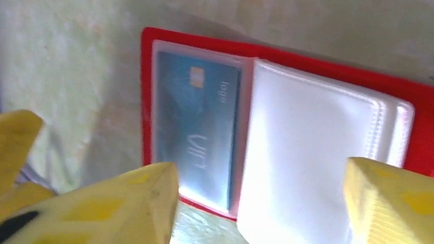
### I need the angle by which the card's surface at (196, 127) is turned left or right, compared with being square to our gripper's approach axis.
Left by 26°

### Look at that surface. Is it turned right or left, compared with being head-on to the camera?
Left

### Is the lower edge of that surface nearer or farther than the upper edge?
Farther

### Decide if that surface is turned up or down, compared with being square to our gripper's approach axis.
Up

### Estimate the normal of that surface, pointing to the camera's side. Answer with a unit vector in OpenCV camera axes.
x=-0.54, y=0.36, z=-0.76

